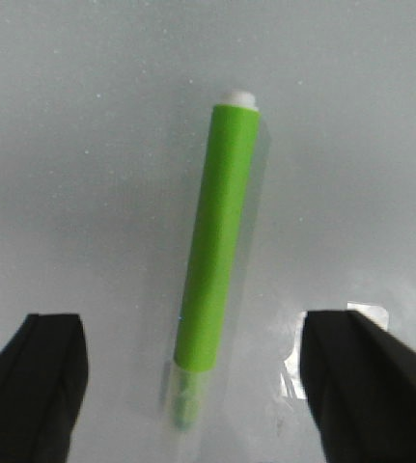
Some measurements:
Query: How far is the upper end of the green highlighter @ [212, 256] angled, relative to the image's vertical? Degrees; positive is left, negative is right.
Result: -9
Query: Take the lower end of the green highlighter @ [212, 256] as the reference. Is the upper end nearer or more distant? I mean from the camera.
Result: nearer
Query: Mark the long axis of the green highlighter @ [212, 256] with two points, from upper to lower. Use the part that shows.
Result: [240, 91] and [184, 429]
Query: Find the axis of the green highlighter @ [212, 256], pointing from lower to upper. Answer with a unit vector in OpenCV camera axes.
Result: x=0.16, y=-0.97, z=-0.19
